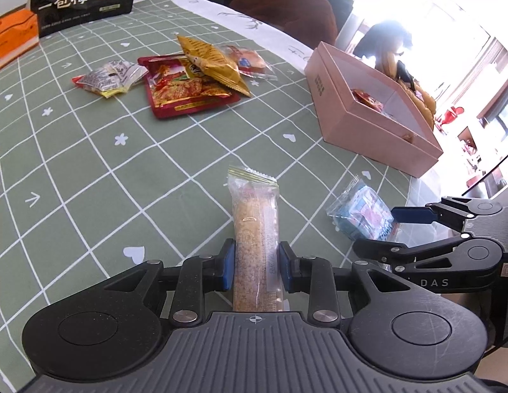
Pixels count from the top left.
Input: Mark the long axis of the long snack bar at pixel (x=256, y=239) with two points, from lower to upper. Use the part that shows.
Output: (x=256, y=312) and (x=256, y=165)
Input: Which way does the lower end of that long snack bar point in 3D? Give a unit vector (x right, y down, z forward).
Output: [0.00, 0.89, -0.45]
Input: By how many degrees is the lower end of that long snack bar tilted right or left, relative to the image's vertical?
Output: 0°
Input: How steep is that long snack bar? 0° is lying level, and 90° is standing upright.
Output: 5°
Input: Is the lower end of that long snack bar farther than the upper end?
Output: no
